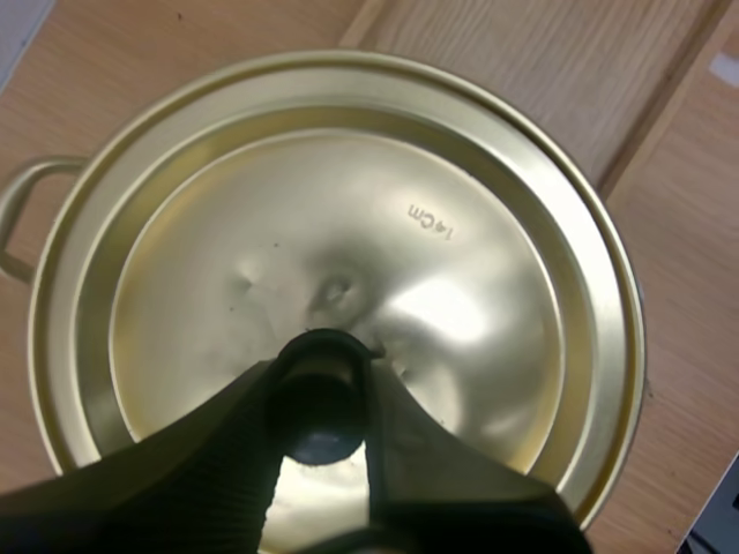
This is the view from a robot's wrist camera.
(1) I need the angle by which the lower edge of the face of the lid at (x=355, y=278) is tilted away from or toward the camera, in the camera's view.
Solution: 8° away from the camera.
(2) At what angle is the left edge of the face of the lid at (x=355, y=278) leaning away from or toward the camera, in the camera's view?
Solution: 4° away from the camera.
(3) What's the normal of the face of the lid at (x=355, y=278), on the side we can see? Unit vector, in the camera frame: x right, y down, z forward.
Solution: (-0.04, 0.13, -0.99)
